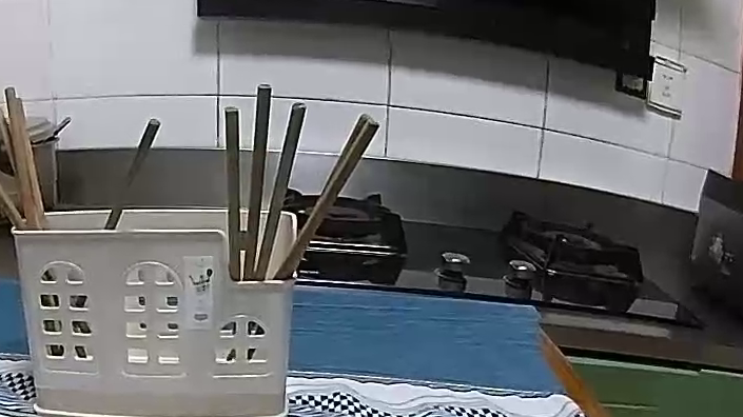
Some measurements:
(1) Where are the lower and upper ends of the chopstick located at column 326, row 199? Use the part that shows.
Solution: column 281, row 281 and column 371, row 117
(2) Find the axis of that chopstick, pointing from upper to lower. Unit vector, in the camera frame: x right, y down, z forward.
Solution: (-0.47, 0.75, 0.46)
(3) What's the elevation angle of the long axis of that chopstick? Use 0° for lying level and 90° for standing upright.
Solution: 61 degrees
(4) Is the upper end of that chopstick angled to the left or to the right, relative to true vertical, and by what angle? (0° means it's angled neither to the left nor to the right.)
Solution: 23 degrees to the right
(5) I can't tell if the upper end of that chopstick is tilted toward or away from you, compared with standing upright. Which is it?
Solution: toward me
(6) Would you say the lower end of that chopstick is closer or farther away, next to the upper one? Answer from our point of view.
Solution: farther away
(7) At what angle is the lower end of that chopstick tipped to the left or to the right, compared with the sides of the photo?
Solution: 29 degrees to the left
